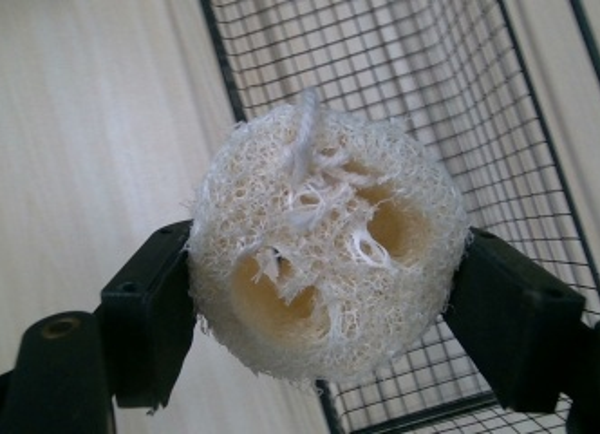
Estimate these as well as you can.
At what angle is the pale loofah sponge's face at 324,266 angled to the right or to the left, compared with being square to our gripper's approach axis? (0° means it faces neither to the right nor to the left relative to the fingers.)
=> 1 degree to the left
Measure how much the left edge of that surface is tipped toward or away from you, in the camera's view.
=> 5 degrees toward me
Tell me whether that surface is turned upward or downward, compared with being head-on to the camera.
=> Downward
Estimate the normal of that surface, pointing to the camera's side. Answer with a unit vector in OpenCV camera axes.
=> x=0.03, y=0.24, z=-0.97
